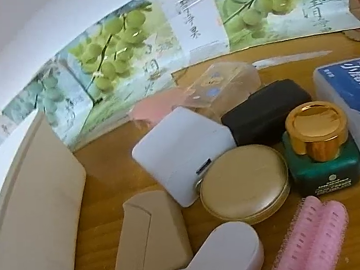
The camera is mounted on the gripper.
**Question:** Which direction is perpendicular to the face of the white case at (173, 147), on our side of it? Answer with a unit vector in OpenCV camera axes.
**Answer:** [-0.44, -0.66, -0.61]

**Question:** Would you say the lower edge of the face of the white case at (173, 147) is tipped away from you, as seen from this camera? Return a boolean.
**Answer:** false

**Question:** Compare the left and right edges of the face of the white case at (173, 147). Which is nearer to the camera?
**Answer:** the right edge

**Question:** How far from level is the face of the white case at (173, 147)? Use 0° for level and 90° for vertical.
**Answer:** 2°

